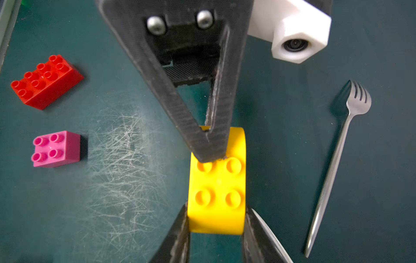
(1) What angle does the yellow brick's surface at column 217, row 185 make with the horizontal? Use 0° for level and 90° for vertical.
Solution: 5 degrees
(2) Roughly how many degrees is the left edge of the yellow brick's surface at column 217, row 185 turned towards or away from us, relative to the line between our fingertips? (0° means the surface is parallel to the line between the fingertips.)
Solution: 0 degrees
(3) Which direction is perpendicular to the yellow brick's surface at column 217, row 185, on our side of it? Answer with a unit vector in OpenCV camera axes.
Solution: (-0.02, -0.20, -0.98)
